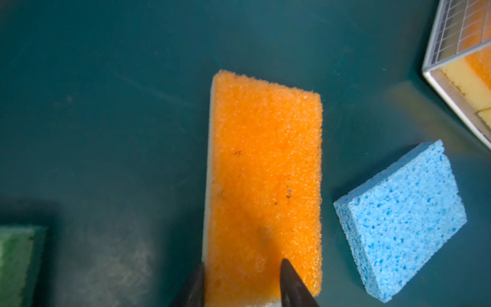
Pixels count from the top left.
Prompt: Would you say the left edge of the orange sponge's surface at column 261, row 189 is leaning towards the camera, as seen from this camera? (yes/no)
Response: yes

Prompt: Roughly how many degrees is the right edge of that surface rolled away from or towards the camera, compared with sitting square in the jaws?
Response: 18° away

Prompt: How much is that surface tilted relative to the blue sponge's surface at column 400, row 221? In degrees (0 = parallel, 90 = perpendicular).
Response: 2°

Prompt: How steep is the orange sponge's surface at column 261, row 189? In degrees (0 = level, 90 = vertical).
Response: 2°

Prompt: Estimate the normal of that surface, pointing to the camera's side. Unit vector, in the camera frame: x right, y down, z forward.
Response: x=0.34, y=-0.16, z=-0.93

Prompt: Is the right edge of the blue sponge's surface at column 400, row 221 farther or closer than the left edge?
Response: farther

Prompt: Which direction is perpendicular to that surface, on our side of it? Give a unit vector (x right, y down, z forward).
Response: x=0.31, y=-0.14, z=-0.94

